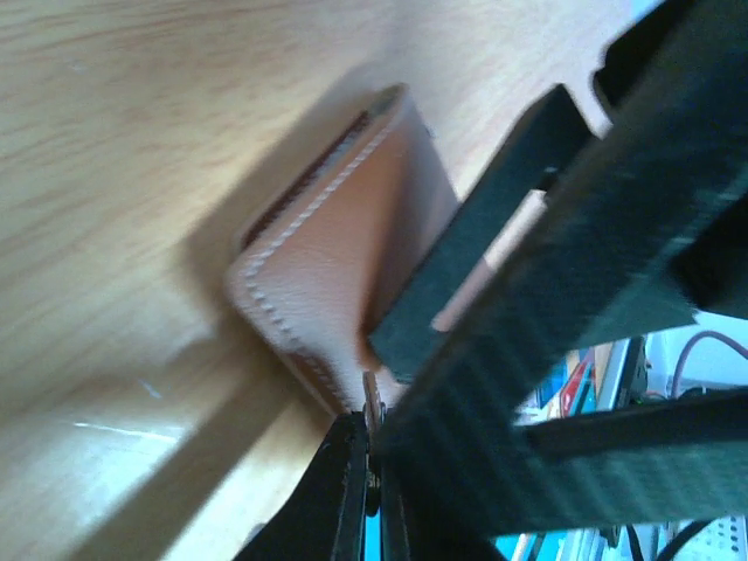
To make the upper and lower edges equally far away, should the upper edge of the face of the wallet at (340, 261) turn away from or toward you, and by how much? Turn it toward me by 6°
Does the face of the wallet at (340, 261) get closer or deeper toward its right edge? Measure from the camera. Deeper
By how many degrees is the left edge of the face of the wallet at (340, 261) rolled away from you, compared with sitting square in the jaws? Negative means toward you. -49
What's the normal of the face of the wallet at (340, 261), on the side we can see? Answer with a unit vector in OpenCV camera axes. [0.75, -0.04, -0.65]
